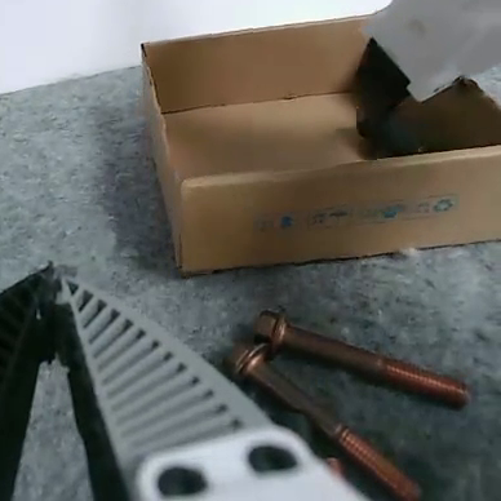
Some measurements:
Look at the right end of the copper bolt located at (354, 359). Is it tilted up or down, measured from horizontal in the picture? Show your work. Ends: right (469, 396); left (254, 326)
Result: down
